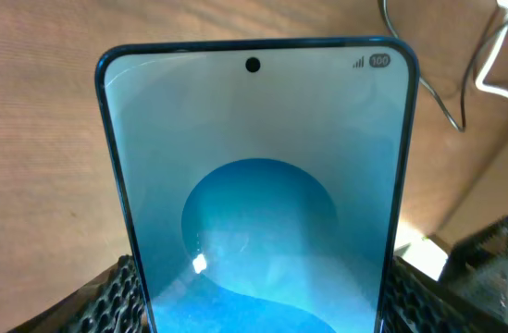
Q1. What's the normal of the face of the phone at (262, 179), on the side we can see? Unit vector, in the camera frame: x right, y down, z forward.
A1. x=-0.05, y=0.35, z=-0.94

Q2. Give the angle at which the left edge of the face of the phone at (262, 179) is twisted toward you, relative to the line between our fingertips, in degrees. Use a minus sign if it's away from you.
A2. 0

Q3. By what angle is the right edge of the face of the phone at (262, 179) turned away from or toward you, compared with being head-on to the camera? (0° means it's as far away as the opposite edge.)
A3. Toward by 1 degree.

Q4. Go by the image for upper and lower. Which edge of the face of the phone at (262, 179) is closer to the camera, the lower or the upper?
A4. Upper.

